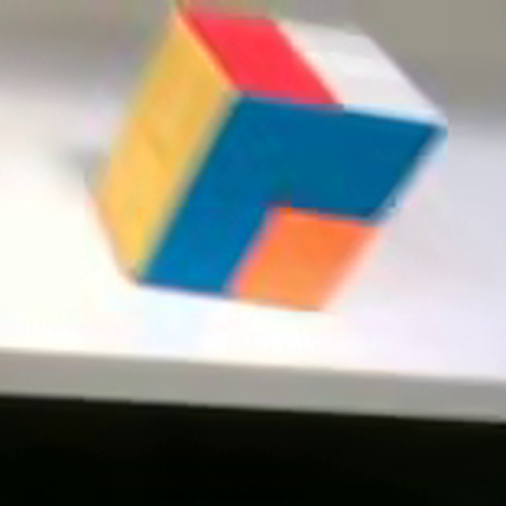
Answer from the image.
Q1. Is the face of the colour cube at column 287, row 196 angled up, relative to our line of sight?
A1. no

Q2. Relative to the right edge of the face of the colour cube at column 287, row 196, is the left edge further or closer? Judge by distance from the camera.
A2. closer

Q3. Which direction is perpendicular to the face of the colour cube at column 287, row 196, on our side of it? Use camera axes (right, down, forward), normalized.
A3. (0.19, 0.67, -0.72)

